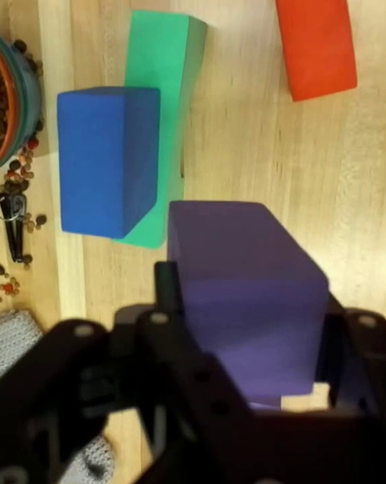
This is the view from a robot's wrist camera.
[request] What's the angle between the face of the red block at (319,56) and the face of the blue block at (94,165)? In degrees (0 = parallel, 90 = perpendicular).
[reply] 2 degrees
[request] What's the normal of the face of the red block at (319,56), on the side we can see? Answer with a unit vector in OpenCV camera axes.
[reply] x=-0.17, y=0.31, z=-0.94
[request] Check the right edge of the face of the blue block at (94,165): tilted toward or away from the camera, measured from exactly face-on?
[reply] toward
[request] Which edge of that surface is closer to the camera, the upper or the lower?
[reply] upper
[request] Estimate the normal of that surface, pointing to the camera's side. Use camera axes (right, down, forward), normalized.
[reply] x=-0.18, y=0.34, z=-0.92
